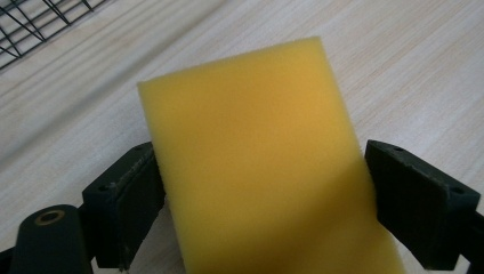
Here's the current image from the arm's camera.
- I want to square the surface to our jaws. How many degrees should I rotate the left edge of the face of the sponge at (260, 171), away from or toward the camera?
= turn it away from the camera by 4°
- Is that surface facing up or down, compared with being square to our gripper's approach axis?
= up
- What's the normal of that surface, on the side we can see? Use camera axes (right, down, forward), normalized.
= (0.06, -0.12, -0.99)
